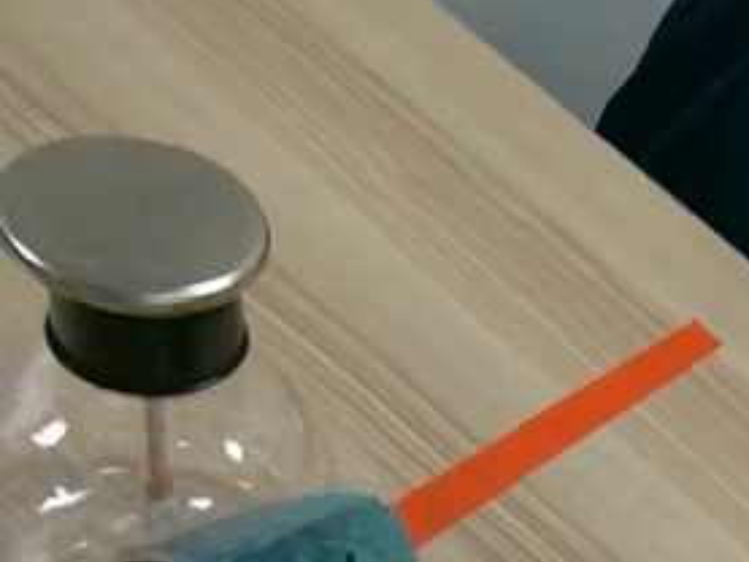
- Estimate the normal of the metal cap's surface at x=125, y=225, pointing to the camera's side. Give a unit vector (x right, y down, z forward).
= x=0.12, y=-0.69, z=-0.71
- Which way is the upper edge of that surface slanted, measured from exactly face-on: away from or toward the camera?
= away
